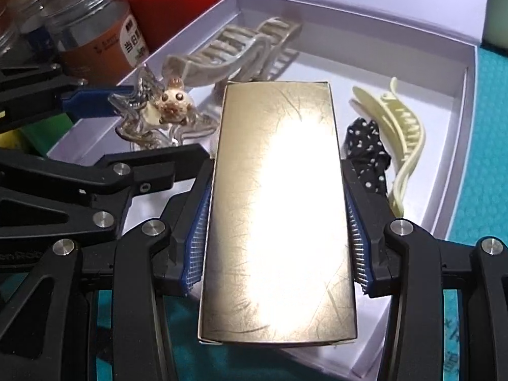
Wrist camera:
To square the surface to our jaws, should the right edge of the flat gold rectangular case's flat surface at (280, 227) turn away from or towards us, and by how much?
turn it away from us by 3 degrees
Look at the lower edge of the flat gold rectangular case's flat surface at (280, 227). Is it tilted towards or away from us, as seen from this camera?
towards
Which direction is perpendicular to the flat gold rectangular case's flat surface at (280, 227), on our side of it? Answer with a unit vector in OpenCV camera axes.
(-0.11, -0.38, -0.92)
